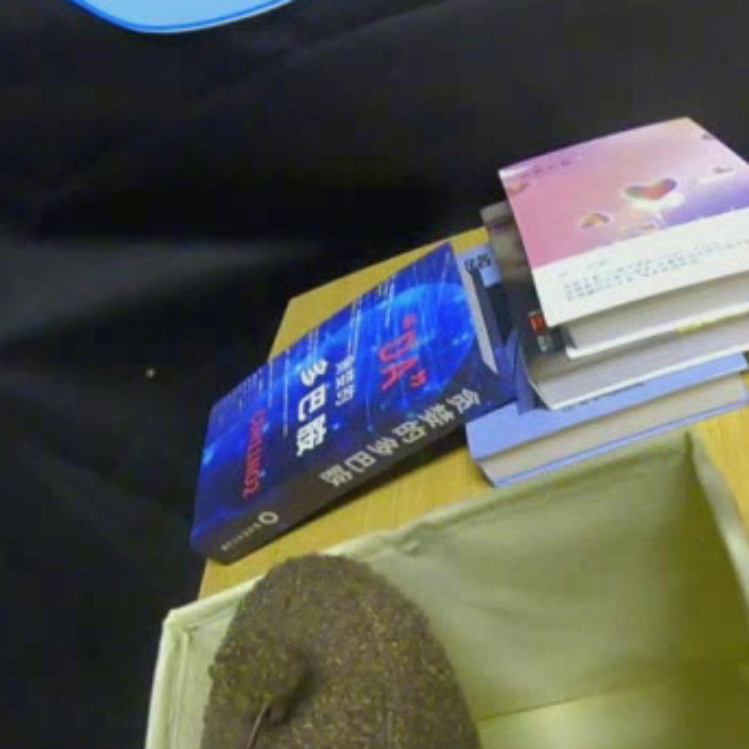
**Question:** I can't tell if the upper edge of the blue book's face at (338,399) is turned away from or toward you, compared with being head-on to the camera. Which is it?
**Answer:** away

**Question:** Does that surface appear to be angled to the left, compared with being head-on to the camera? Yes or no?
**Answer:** yes

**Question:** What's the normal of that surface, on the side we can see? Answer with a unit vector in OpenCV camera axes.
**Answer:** (-0.67, -0.57, -0.48)

